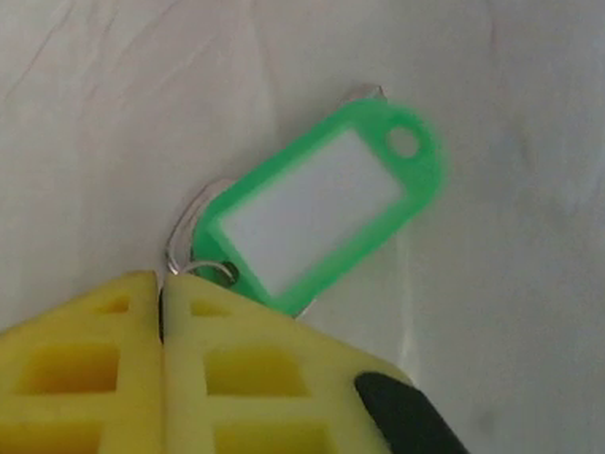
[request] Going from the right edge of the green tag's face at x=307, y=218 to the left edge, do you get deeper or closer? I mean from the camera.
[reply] closer
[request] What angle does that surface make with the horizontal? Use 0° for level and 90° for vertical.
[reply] 1 deg
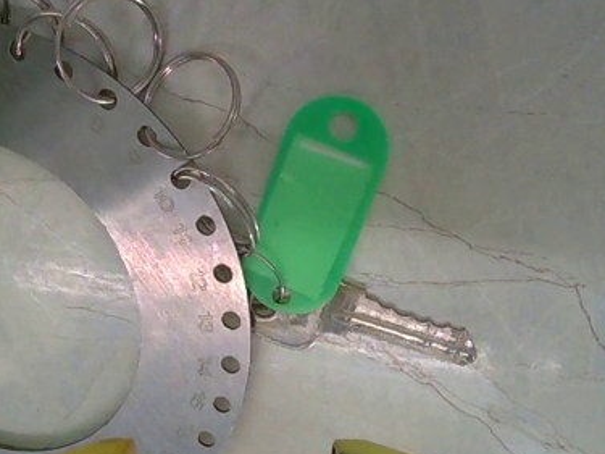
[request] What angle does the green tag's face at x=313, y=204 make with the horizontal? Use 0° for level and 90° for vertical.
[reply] 2 deg
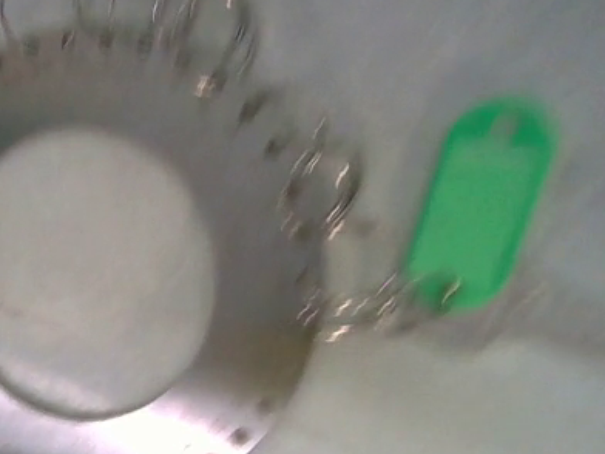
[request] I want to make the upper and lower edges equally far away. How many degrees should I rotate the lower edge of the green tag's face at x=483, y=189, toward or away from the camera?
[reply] turn it away from the camera by 6 deg
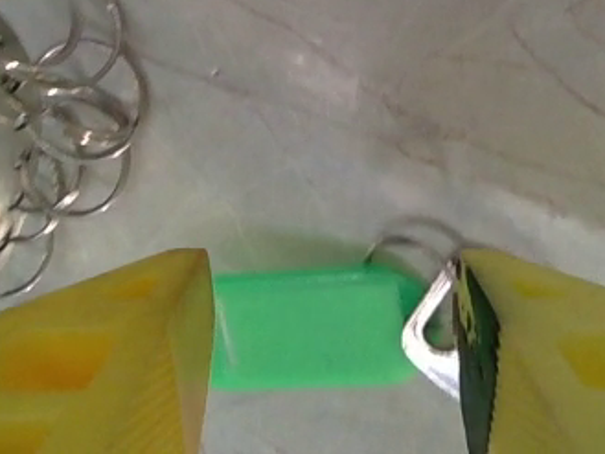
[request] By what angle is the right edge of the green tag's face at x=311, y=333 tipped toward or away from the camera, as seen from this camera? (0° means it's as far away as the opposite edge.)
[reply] toward by 8 deg
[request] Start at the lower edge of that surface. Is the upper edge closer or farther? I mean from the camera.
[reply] closer
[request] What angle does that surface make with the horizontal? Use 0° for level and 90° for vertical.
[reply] 18 deg
